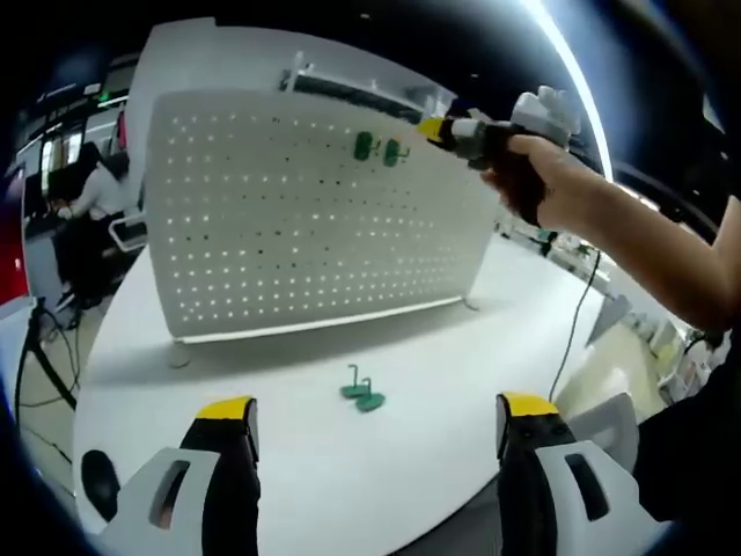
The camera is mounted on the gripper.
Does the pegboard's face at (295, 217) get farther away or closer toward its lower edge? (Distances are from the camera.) Farther away
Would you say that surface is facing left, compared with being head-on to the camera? No
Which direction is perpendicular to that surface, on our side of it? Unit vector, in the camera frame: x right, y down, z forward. (0.49, 0.49, -0.73)
